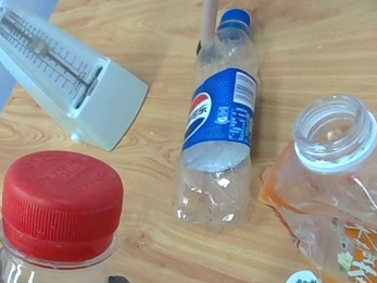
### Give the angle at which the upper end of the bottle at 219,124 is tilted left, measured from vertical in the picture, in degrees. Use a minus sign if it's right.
-8

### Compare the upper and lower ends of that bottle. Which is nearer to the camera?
the lower end

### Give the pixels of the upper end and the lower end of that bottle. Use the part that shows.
235,9 and 205,229

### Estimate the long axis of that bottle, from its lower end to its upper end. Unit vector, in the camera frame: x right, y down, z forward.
x=0.12, y=-0.81, z=0.58

